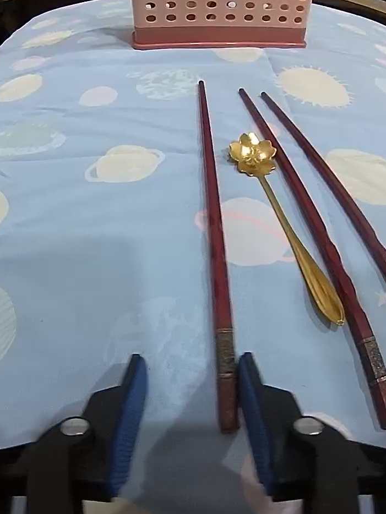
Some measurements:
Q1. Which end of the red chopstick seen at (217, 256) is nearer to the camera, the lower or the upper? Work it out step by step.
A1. Ends: upper (201, 81); lower (229, 432)
Axis, lower to upper (right, down, forward): x=-0.03, y=-0.84, z=0.54
Result: The lower end.

